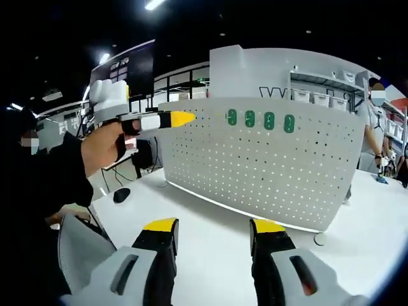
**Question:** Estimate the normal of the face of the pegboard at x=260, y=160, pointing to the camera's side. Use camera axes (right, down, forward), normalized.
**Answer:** [-0.59, 0.27, -0.76]

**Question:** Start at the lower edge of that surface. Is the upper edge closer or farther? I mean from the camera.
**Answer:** closer

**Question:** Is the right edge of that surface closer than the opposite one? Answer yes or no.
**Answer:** yes

